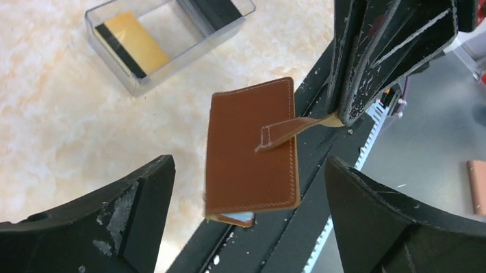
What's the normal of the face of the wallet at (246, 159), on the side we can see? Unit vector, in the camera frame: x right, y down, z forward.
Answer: (-0.43, -0.41, -0.80)
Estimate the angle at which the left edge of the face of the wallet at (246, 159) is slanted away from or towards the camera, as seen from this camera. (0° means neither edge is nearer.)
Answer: 27° away from the camera.
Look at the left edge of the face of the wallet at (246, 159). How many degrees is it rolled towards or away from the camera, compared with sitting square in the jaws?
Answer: 25° away from the camera.
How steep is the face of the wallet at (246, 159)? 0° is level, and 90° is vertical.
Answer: 50°.
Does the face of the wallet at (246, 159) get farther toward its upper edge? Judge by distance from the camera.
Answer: Yes.
